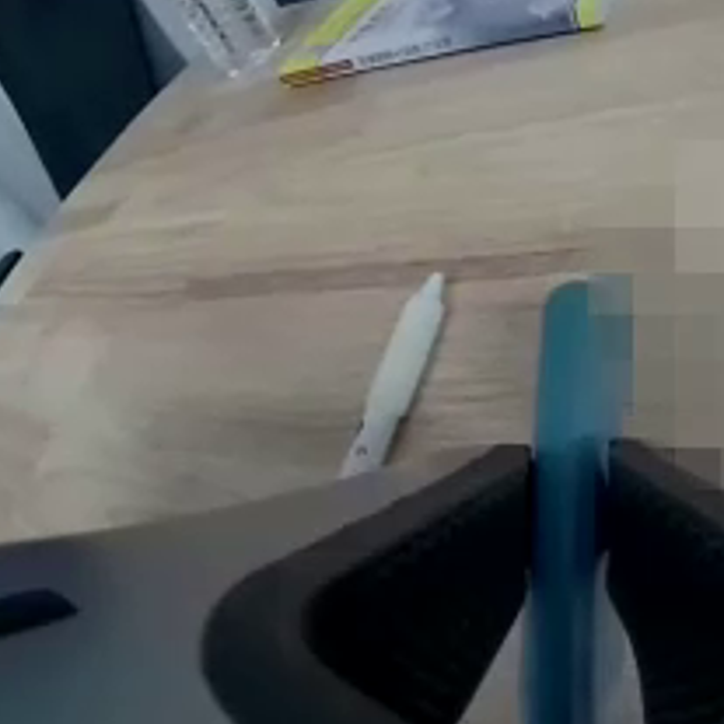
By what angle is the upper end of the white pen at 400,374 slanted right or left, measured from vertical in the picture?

Right by 22 deg

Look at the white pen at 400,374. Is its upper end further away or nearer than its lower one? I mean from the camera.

Further away

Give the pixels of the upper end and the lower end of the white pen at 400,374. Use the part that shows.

441,274 and 358,480

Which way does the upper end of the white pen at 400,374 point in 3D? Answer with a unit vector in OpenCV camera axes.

x=0.39, y=-0.87, z=0.30

